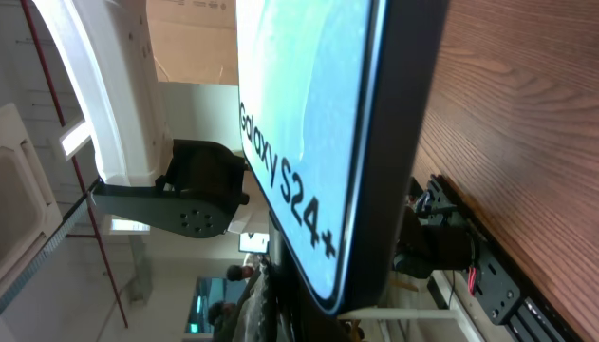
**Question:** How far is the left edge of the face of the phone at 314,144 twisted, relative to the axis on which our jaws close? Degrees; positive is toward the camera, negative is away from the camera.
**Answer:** -68

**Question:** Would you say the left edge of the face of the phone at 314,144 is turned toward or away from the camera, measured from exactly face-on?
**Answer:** away

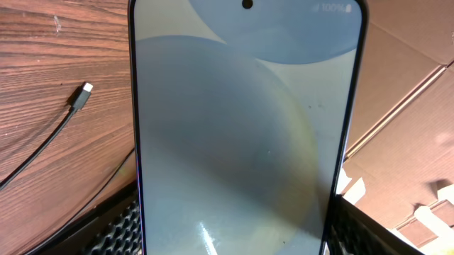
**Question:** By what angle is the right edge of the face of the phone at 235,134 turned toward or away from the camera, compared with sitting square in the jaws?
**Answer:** 3° toward

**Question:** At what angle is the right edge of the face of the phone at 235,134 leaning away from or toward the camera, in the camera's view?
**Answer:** 1° toward

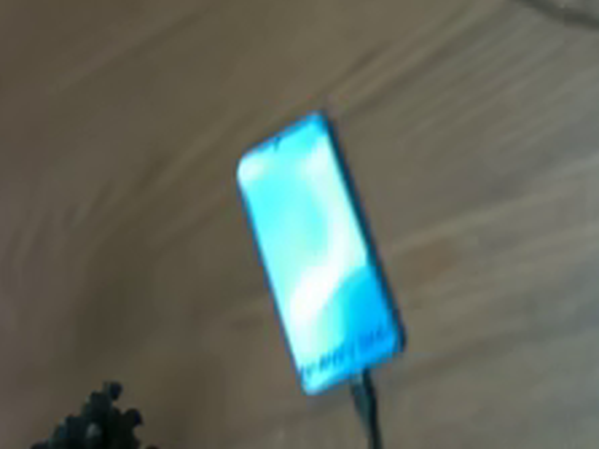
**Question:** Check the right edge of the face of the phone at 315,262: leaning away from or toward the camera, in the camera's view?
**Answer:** toward

